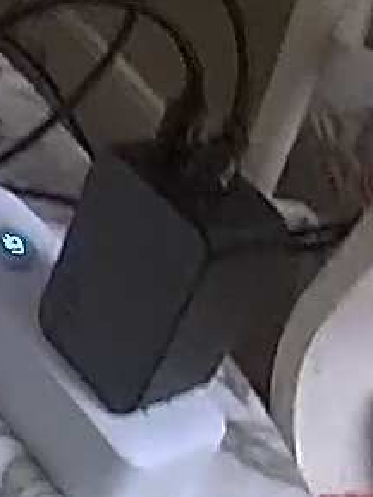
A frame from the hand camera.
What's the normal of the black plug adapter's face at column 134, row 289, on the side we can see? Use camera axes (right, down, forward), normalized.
(-0.60, 0.19, -0.77)
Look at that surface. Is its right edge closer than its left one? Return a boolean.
True
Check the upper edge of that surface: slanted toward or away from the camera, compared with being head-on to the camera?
Toward the camera.
